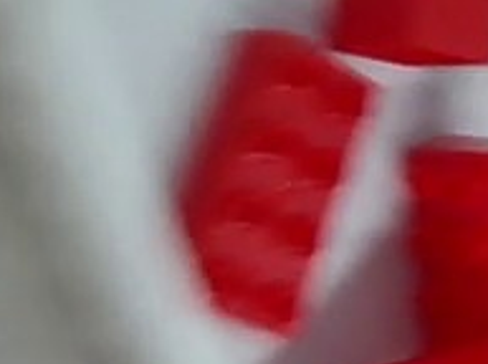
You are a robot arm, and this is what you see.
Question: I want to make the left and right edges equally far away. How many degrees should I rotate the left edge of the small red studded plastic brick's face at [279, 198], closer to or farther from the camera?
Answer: Turn it 22° farther from the camera.

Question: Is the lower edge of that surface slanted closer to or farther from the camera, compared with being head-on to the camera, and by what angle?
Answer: 6° farther from the camera.

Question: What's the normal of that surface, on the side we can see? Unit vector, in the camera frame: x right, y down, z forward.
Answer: x=0.35, y=0.08, z=-0.93

